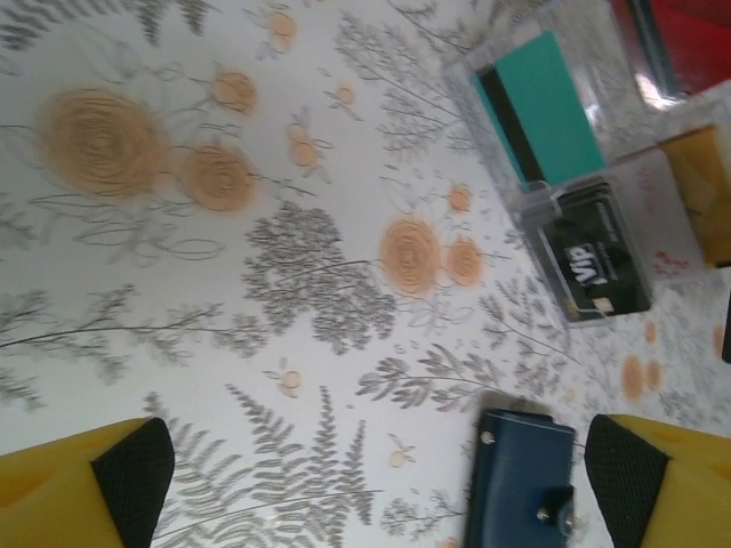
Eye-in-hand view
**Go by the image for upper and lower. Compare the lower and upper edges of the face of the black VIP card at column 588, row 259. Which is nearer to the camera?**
upper

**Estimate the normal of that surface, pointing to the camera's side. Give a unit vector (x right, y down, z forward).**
(-0.48, 0.53, -0.70)

